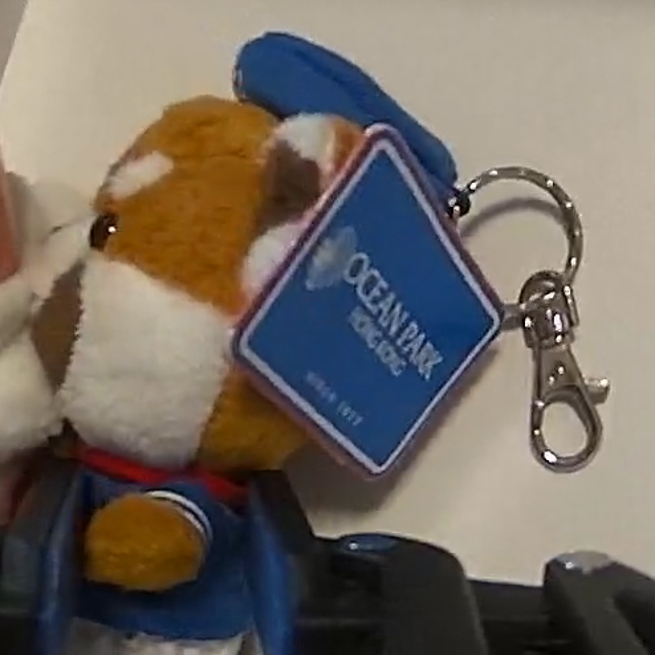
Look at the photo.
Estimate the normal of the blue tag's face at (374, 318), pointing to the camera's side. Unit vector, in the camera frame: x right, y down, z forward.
(0.73, 0.33, -0.59)
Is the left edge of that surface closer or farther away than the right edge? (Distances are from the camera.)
closer
